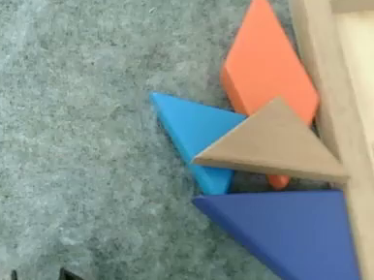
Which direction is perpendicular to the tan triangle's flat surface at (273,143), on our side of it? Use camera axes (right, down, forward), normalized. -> [0.21, -0.43, -0.88]
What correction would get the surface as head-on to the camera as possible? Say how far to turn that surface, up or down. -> Turn it down by 27 degrees.
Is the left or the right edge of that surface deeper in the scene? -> The right edge.
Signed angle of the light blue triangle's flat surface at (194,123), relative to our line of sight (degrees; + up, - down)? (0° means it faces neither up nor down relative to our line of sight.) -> 28
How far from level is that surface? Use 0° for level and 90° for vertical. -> 4 degrees.
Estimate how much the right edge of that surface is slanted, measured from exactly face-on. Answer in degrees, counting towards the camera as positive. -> -16
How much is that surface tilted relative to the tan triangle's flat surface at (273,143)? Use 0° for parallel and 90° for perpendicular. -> 2 degrees.
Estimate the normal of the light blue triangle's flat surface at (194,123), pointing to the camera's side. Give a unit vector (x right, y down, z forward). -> [0.24, -0.42, -0.88]
